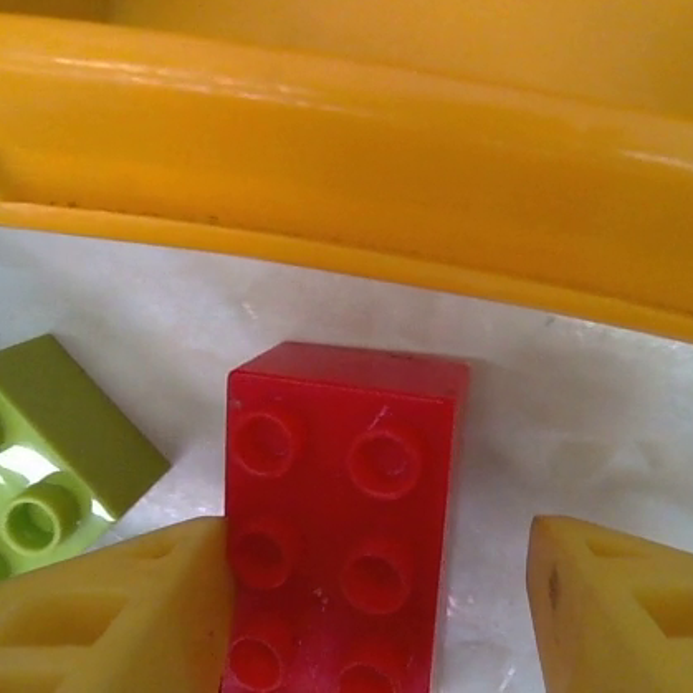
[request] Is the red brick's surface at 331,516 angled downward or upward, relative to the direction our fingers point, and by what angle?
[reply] 20° upward
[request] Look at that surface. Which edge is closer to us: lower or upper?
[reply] the upper edge
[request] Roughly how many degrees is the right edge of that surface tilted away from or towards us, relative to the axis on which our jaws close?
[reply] 9° towards us
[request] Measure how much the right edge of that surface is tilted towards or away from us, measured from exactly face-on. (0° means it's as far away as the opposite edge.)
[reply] 14° towards us
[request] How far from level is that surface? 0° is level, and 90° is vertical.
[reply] 7°
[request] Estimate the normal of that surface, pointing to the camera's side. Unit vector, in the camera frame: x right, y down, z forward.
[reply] [-0.20, 0.16, -0.97]
